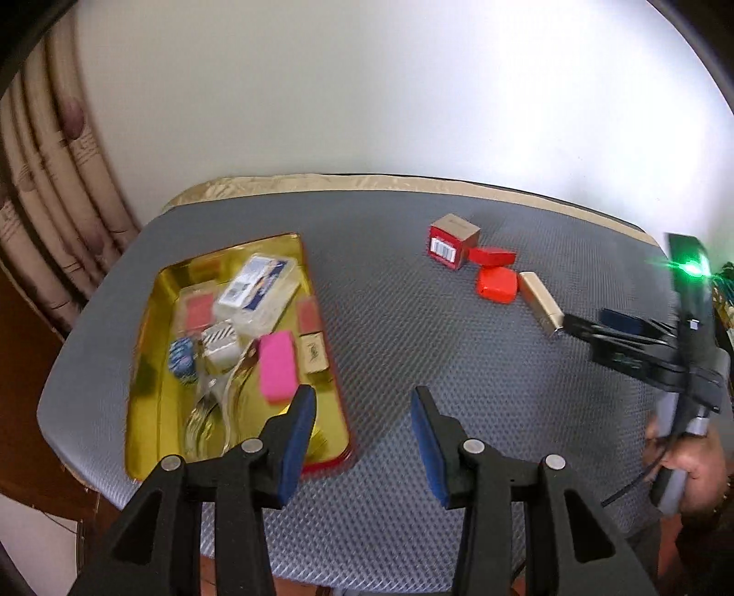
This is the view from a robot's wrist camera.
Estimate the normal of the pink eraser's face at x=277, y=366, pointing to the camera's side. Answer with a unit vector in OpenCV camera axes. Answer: (-0.01, -0.62, -0.79)
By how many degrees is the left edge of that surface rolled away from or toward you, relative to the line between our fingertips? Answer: away by 2°
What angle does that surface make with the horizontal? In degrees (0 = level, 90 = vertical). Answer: 3°
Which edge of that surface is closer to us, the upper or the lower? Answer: lower
